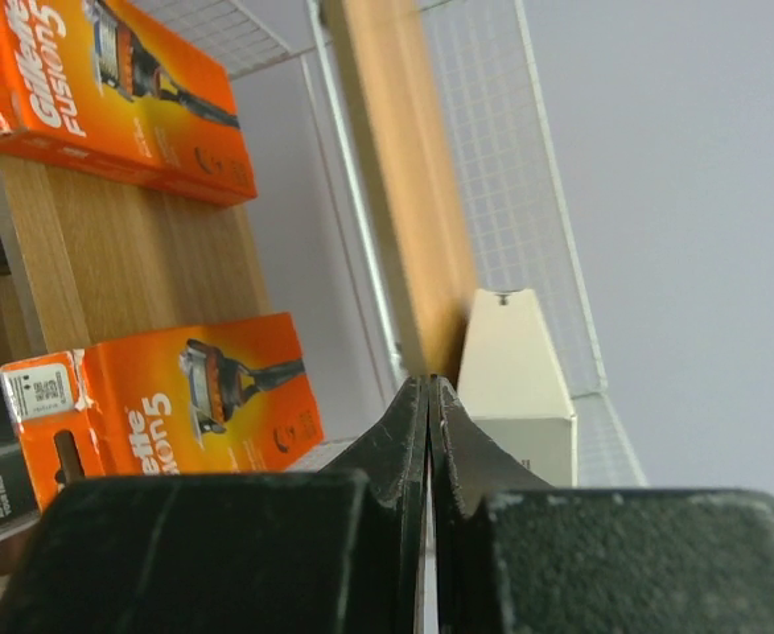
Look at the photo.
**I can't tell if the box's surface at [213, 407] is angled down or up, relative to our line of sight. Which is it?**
up

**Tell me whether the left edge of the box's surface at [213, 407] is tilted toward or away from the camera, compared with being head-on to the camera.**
toward the camera

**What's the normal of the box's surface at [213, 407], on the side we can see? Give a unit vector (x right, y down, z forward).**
(0.92, -0.25, -0.31)

